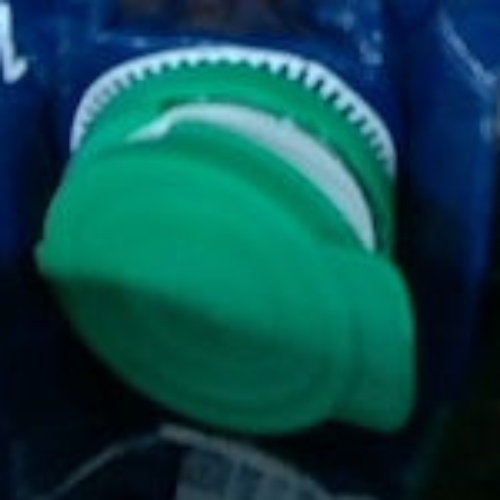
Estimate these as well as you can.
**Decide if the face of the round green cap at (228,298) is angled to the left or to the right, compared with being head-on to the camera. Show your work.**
Normal (right, down, forward): [-0.26, 0.59, -0.76]
Result: left

